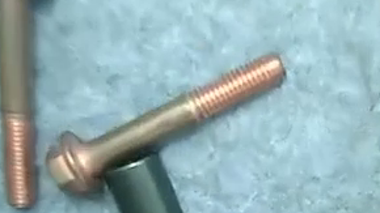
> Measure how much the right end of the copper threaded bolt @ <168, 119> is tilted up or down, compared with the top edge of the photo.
up by 26°
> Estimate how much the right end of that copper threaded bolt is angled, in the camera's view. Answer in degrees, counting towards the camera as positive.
5
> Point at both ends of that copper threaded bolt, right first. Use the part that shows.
<282, 63> and <51, 175>
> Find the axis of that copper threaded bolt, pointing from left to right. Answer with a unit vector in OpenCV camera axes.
[0.90, -0.44, -0.05]
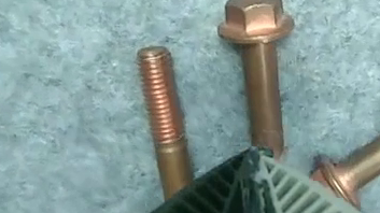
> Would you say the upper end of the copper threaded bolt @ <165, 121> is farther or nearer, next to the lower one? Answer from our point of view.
nearer
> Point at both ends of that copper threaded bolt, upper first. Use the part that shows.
<150, 46> and <180, 196>
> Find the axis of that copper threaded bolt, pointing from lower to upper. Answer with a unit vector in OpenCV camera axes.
[-0.17, -0.94, -0.30]
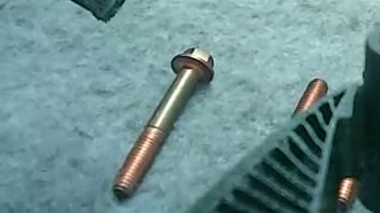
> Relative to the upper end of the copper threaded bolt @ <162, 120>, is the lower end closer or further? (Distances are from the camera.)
closer
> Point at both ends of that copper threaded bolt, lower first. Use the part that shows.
<117, 197> and <203, 50>
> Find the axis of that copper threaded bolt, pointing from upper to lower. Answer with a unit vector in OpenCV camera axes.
[-0.38, 0.77, -0.51]
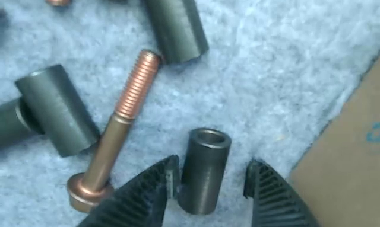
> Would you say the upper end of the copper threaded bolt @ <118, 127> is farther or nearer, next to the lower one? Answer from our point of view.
nearer
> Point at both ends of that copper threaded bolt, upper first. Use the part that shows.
<151, 52> and <81, 211>
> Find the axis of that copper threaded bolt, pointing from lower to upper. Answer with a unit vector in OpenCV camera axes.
[0.44, -0.86, -0.27]
